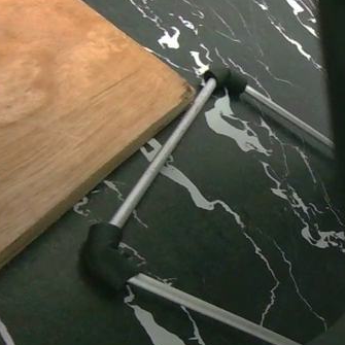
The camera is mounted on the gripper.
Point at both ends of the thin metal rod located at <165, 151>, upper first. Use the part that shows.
<214, 79> and <115, 225>
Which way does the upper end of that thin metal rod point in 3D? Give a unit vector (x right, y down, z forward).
(0.39, -0.65, 0.66)
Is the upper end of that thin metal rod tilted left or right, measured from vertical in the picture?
Right
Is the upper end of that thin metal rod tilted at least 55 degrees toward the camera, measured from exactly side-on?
No
